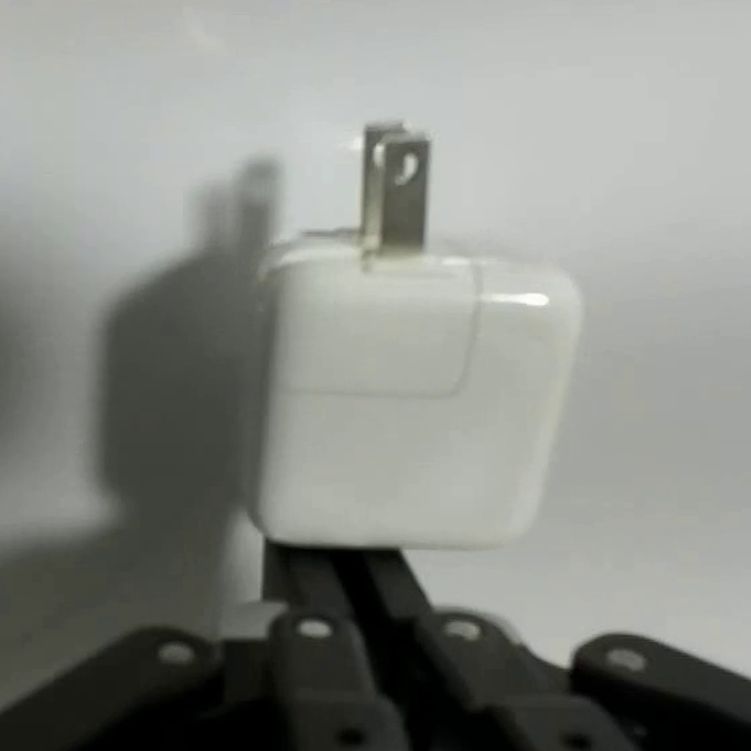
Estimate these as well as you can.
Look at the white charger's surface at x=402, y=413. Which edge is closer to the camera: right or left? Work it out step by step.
Normal (right, down, forward): x=0.19, y=0.37, z=-0.91
Result: the left edge

